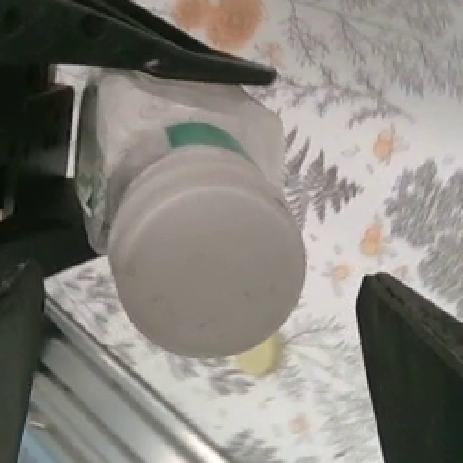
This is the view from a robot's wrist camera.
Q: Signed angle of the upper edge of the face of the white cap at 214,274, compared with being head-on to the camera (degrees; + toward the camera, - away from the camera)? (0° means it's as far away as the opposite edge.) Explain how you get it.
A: Normal (right, down, forward): x=0.03, y=0.27, z=-0.96
Result: 19
